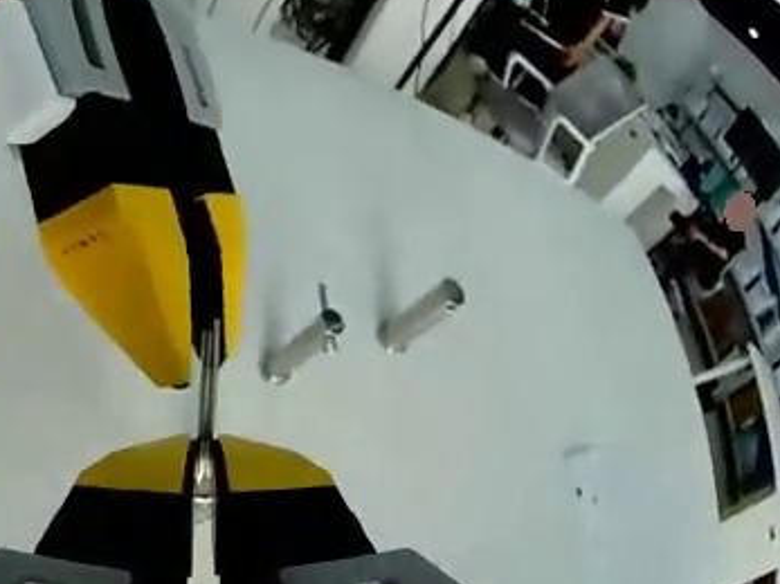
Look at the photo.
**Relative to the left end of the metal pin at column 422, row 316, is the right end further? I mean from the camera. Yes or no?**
no

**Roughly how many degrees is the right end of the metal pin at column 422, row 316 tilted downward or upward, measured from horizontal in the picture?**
upward by 36°

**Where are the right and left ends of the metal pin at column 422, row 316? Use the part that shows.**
column 461, row 287 and column 382, row 345

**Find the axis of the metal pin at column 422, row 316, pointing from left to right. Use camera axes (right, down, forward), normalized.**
[0.61, -0.49, -0.62]

